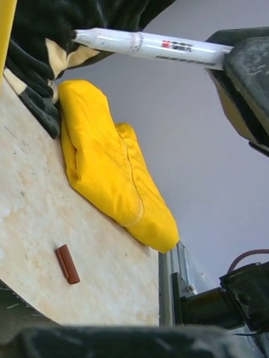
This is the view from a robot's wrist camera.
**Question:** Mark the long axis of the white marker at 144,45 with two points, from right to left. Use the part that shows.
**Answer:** 227,57 and 72,35

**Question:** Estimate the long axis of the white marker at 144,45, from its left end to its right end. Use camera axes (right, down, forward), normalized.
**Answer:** x=0.82, y=0.08, z=0.57

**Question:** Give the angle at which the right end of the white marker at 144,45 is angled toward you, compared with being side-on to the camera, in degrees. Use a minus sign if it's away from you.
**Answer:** -33

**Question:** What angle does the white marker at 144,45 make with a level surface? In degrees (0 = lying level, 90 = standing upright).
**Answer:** 33°

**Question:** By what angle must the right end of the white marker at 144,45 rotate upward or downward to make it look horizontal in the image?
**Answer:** turn it up by 8°

